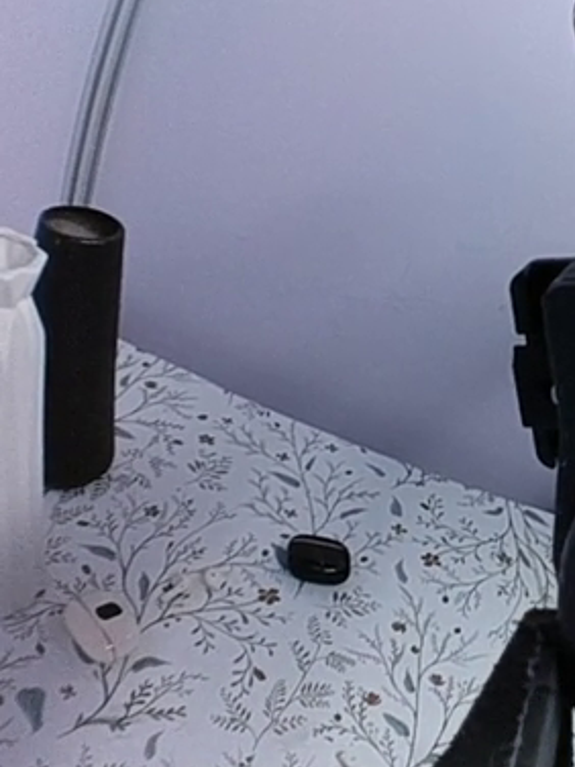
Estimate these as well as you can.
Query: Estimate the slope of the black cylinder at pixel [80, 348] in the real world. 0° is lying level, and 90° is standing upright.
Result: 87°
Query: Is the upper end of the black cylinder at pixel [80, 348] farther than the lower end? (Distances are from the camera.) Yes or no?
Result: no
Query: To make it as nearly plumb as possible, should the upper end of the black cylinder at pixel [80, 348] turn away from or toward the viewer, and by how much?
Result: turn it 2° toward the viewer
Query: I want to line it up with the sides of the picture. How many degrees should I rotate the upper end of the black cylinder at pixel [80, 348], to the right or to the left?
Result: turn it 3° to the left
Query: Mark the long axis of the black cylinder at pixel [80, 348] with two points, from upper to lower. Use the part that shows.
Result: [93, 208] and [80, 488]
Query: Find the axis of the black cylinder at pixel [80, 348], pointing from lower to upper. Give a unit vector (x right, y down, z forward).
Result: (0.16, -0.88, -0.45)
